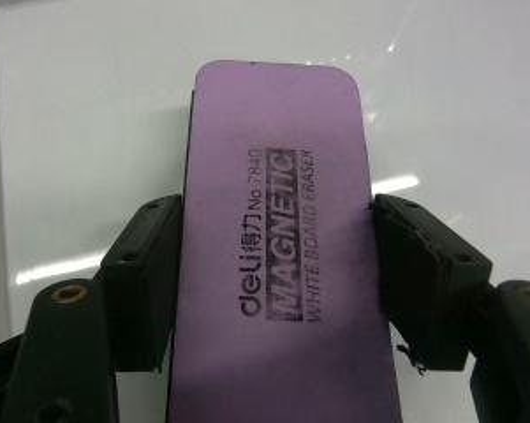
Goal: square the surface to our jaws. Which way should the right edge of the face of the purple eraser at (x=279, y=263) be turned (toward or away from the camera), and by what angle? turn it toward the camera by 3°
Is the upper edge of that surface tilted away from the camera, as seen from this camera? yes
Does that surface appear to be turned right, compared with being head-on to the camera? yes
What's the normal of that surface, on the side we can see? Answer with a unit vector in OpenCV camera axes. [0.11, -0.39, -0.91]
